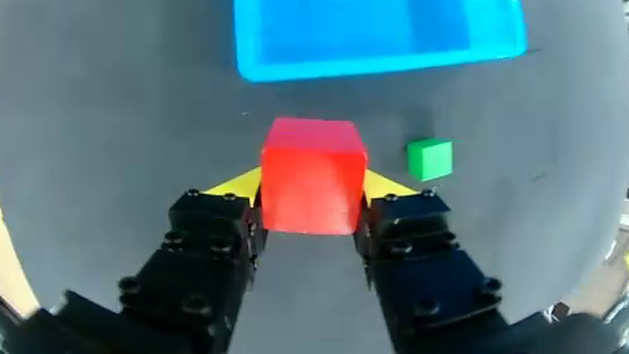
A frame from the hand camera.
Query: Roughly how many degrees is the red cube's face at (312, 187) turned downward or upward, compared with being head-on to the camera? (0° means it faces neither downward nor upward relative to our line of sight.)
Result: 26° down
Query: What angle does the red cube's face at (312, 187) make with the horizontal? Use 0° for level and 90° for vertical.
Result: 9°
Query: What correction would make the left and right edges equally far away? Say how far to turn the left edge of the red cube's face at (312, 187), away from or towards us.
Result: 0°
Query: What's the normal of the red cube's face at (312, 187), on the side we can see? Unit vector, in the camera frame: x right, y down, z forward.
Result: [0.01, 0.40, -0.92]
